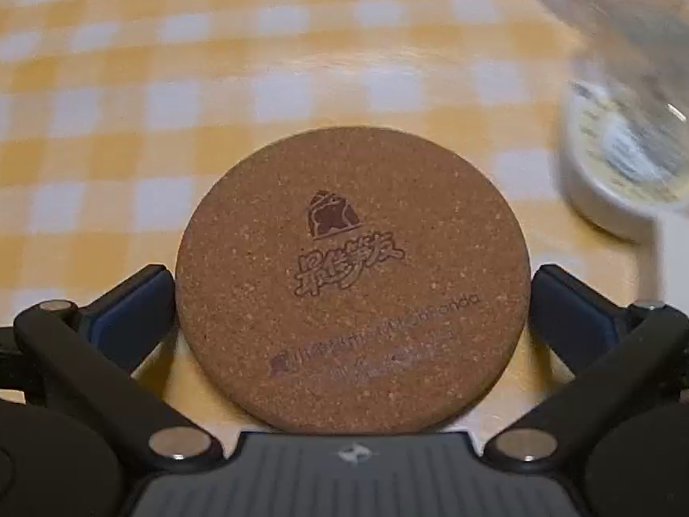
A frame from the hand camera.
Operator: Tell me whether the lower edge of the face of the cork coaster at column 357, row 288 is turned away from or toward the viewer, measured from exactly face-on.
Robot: Toward the viewer.
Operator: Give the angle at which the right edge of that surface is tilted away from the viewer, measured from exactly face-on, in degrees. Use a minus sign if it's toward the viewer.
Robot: -2
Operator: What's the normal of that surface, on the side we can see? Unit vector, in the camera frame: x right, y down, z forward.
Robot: (-0.05, -0.36, -0.93)
